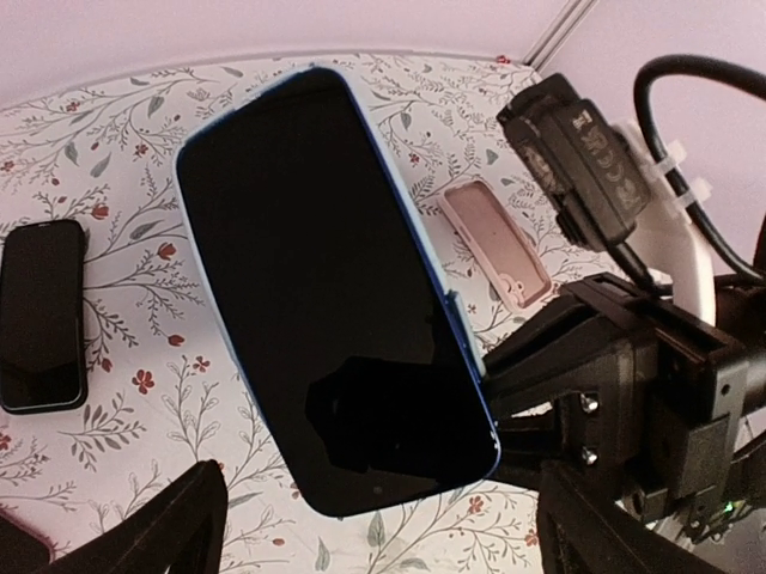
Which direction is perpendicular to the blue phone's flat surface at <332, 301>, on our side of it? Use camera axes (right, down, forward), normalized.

x=-0.18, y=0.05, z=-0.98

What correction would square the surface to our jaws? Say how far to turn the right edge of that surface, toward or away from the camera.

Turn it 10° away from the camera

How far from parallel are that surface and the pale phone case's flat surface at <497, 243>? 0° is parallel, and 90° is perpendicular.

42°

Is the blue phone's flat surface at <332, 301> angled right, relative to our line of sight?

No

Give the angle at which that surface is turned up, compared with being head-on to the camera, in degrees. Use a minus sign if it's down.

-5

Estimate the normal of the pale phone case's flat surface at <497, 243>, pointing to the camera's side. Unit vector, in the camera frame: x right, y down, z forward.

x=0.36, y=-0.39, z=-0.84

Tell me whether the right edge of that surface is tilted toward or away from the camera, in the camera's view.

Away from the camera

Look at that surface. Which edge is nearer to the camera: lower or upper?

The lower edge

